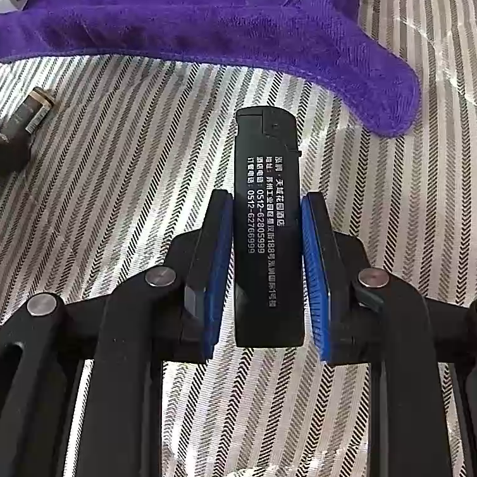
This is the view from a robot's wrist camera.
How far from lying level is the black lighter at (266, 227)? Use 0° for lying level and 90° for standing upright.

7 degrees

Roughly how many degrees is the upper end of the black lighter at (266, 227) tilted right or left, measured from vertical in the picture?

2 degrees left

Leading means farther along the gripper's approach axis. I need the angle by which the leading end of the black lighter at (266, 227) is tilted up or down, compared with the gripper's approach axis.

48 degrees up

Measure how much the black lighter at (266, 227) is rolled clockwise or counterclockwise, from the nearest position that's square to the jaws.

3 degrees counterclockwise

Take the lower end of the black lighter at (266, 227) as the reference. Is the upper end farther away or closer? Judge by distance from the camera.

farther away

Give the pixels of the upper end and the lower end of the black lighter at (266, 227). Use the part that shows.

(262, 106) and (270, 348)

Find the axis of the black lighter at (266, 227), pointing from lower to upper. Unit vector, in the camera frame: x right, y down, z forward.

x=-0.01, y=-0.99, z=0.13

